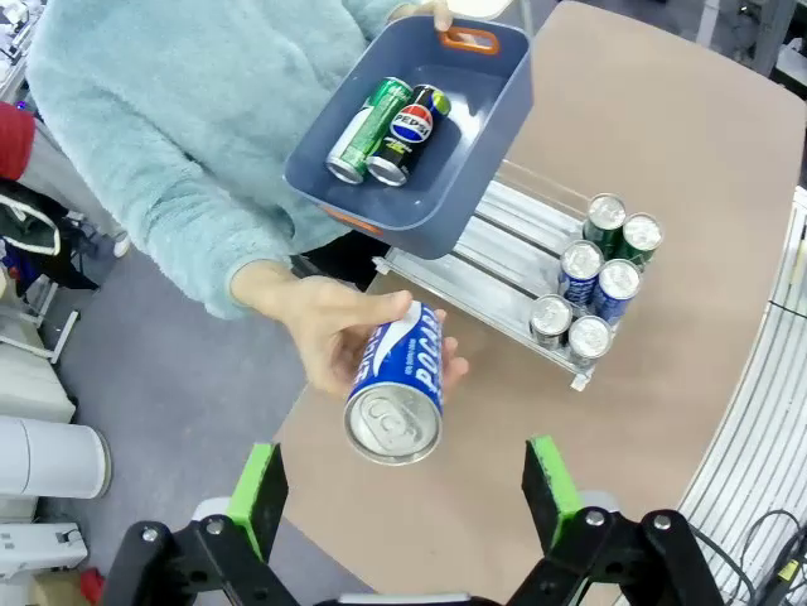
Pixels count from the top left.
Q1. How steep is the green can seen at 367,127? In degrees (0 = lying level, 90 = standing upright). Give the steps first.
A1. Ends: lower 336,176; upper 400,79
Axis, upper to lower (right, down, forward): [-0.50, 0.86, -0.01]
Up: [-0.28, -0.27, -0.92]
Result: 4 degrees

